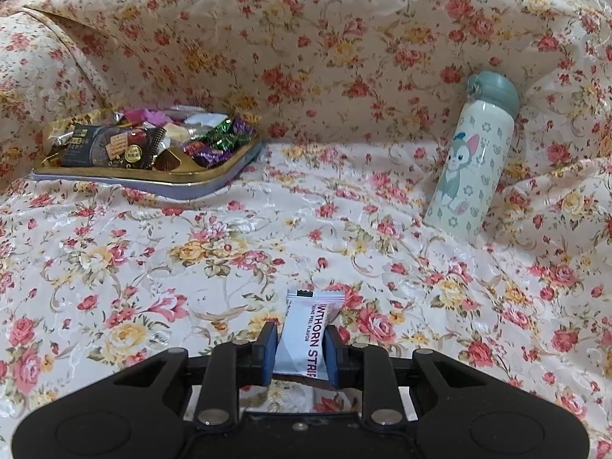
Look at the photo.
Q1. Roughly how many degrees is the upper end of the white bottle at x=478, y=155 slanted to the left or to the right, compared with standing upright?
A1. Left by 1°

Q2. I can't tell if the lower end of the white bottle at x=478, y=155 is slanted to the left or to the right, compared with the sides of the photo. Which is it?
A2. Left

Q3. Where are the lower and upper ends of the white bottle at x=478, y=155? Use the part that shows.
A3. x=447, y=234 and x=500, y=74

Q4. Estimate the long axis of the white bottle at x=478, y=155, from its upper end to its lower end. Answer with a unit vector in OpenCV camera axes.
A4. (-0.30, 0.91, 0.27)

